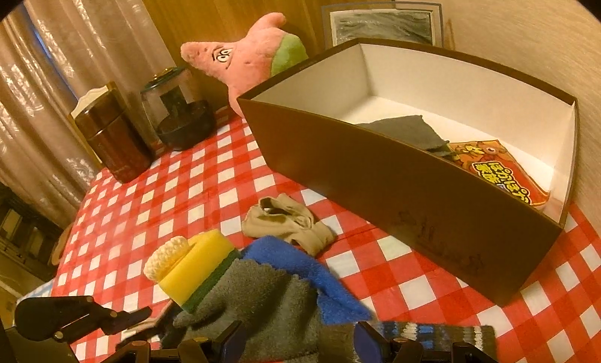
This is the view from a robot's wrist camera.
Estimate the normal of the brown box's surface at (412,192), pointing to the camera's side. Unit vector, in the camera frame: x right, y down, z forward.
(-0.70, 0.61, -0.37)
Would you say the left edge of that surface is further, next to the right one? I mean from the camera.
yep
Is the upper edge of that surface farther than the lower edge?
nope
